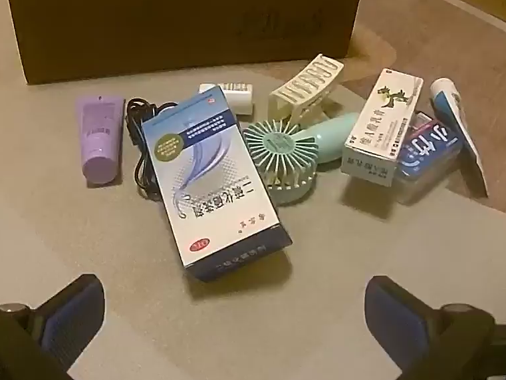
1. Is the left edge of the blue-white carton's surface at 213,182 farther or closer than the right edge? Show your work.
Normal (right, down, forward): [-0.27, -0.42, -0.87]
Result: farther
